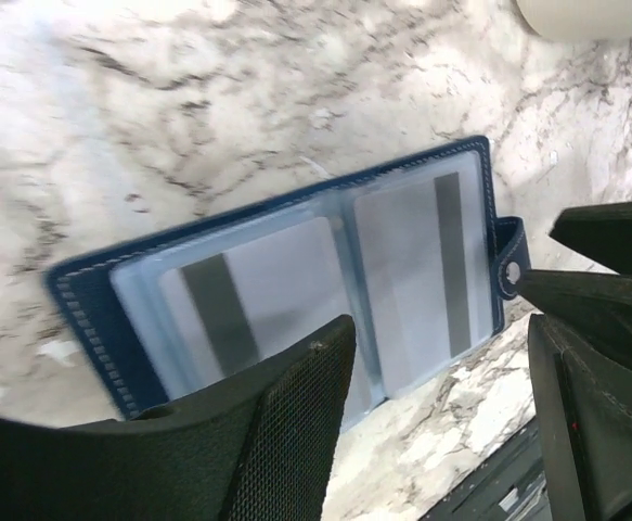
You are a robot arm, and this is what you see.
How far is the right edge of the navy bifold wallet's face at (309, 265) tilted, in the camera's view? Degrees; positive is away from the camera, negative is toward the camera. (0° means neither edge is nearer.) 26
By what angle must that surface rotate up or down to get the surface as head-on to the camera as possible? turn it up by 18°
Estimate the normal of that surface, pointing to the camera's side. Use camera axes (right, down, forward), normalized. x=0.42, y=0.28, z=-0.86
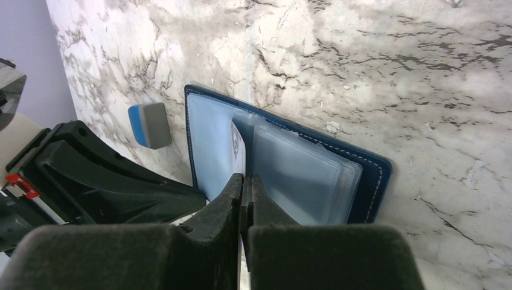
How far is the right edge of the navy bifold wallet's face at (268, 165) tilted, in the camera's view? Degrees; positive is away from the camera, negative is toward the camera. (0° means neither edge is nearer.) -47
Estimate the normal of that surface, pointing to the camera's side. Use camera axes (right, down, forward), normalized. x=-0.73, y=0.25, z=-0.63
